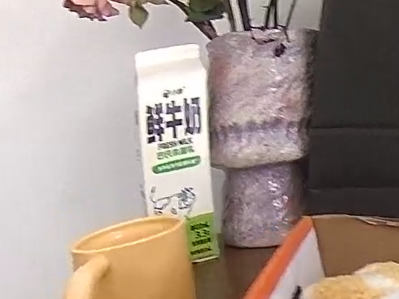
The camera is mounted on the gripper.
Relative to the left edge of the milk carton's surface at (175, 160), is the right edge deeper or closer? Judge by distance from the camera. Deeper
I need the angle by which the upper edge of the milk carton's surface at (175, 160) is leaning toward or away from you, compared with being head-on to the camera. 2° toward
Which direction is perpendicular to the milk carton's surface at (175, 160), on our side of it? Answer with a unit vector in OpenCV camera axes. x=0.19, y=0.02, z=-0.98
